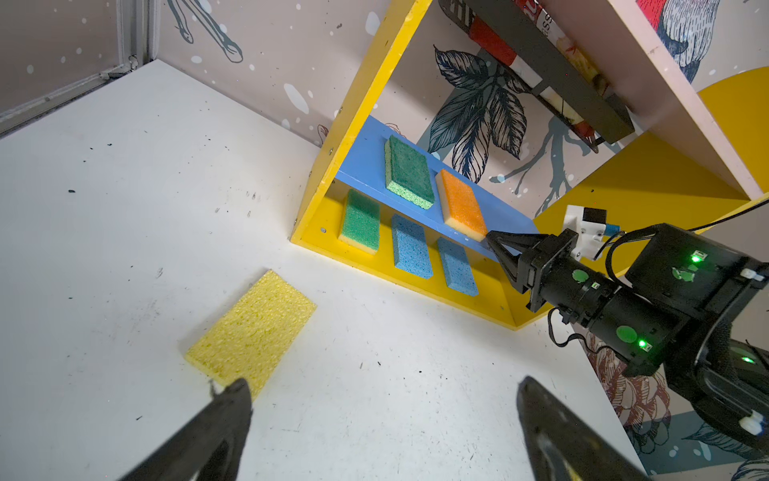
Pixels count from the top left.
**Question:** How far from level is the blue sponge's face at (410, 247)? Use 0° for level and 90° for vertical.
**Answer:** 0 degrees.

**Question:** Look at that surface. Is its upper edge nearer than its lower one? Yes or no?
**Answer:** No.

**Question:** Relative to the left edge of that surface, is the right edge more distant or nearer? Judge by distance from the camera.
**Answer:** More distant.

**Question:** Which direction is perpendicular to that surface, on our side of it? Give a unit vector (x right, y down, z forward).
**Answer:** (0.53, -0.59, -0.60)

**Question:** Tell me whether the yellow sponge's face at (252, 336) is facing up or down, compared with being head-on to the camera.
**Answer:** Up.

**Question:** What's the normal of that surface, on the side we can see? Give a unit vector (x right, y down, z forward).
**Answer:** (0.54, -0.59, -0.60)

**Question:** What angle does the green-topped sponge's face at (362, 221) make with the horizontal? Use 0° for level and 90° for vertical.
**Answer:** 1 degree.

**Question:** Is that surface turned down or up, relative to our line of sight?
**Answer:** Up.

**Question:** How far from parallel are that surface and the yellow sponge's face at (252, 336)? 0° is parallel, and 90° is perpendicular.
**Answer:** 1 degree.

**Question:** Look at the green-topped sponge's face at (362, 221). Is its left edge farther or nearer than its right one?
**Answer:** Nearer.

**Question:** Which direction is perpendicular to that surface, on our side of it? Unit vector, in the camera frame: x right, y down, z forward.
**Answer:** (0.52, -0.59, -0.61)

